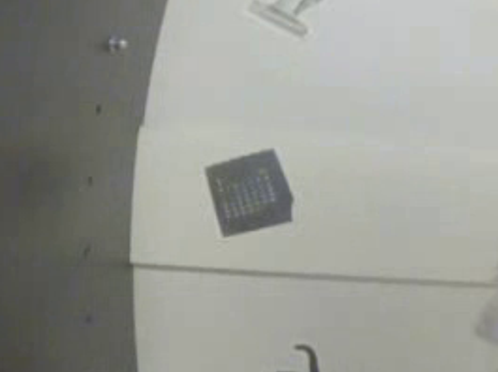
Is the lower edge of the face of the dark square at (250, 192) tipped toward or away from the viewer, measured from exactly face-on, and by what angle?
toward by 4 degrees
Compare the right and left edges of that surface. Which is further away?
left
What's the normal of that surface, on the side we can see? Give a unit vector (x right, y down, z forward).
[-0.19, -0.08, -0.98]
